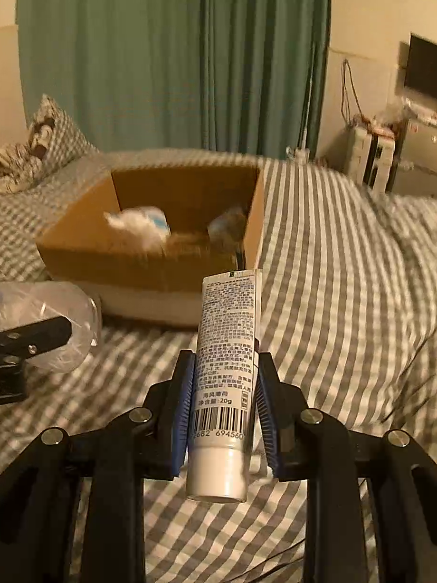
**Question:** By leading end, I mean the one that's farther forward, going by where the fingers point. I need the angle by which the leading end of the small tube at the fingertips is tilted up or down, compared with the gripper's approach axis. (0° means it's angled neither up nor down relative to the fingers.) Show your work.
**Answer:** Ends: upper (234,268); lower (214,502)
Axis, lower to upper (right, down, forward): (0.09, -0.73, 0.68)
Fingers: (0.02, -0.28, 0.96)
Result: 31 deg up

